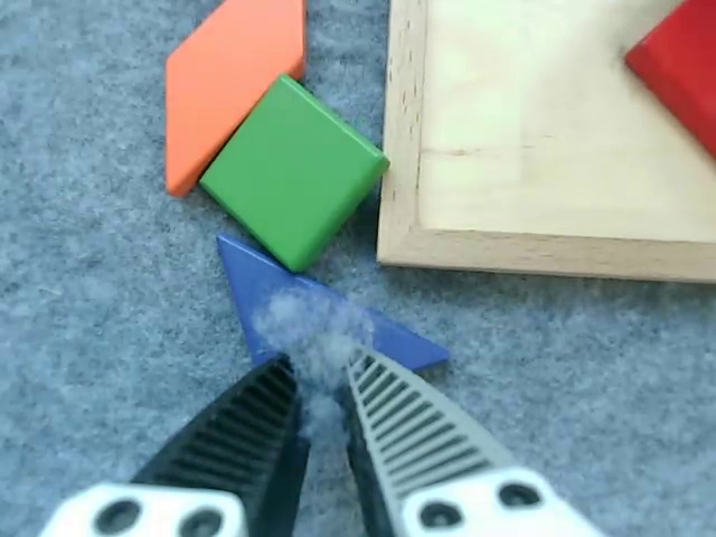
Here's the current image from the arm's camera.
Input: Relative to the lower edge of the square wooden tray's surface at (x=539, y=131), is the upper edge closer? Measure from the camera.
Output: Nope.
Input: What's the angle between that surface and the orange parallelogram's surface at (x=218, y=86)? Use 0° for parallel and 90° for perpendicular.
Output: 5 degrees.
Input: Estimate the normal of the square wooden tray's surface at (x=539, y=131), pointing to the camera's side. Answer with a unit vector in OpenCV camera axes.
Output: (-0.02, -0.09, -1.00)
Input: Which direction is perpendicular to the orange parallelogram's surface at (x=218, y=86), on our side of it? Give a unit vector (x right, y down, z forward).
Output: (-0.10, -0.07, -0.99)
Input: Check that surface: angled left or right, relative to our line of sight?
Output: Left.
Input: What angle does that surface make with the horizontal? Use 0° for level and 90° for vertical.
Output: 4 degrees.
